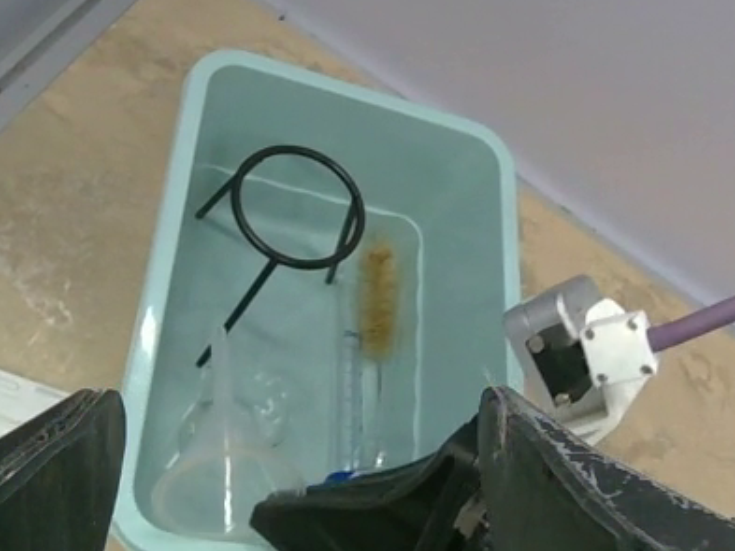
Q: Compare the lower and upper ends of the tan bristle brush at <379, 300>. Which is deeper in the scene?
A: Upper.
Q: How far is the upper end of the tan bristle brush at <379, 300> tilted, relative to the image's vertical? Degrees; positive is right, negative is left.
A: 1
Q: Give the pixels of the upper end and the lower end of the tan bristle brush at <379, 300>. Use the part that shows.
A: <380, 239> and <377, 361>
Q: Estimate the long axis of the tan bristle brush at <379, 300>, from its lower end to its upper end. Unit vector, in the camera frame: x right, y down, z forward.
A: x=0.02, y=-0.92, z=0.39
